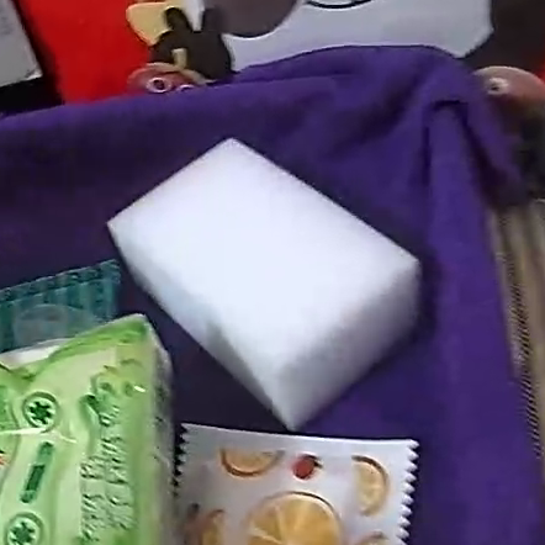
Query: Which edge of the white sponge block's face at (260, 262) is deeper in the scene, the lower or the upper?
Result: the upper edge
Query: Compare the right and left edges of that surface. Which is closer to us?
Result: the right edge
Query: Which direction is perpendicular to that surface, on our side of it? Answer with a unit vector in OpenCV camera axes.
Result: x=-0.18, y=-0.62, z=-0.76
